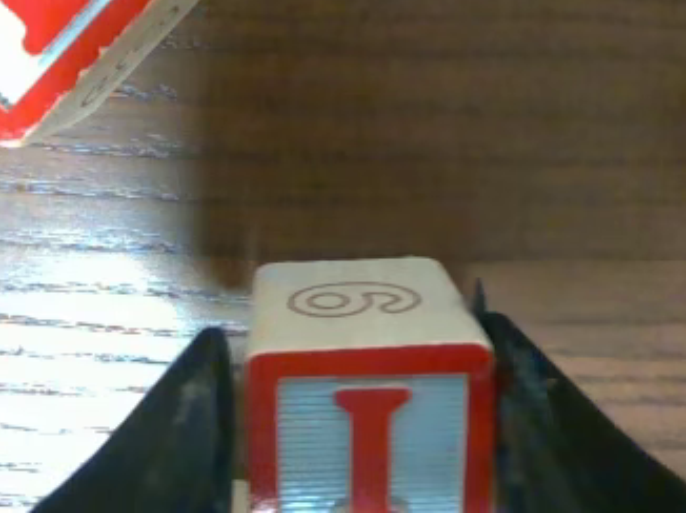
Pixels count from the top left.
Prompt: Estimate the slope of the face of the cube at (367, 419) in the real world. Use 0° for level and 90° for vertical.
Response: 2 deg

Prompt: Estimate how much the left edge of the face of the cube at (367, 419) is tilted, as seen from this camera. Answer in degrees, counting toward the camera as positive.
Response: 6

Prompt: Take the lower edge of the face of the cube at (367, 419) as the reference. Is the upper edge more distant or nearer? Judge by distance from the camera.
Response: Nearer

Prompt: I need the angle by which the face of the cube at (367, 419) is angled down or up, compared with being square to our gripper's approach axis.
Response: 15 deg up

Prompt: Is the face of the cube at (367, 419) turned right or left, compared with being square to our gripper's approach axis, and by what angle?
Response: 3 deg right

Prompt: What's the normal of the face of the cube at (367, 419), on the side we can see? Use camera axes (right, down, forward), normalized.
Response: x=0.05, y=0.34, z=-0.94

